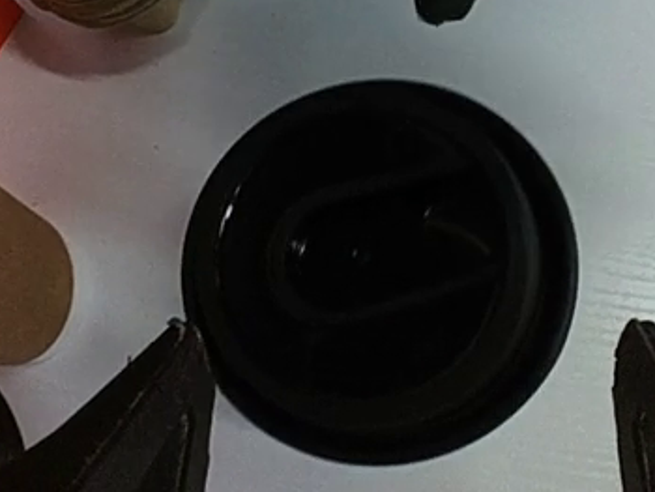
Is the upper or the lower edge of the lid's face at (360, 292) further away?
the upper edge
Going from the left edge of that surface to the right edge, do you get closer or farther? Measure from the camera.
closer
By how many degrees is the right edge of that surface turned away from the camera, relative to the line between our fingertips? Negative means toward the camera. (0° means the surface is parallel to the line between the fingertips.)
-5
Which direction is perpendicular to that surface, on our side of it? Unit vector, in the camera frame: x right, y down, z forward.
[-0.23, -0.22, -0.95]
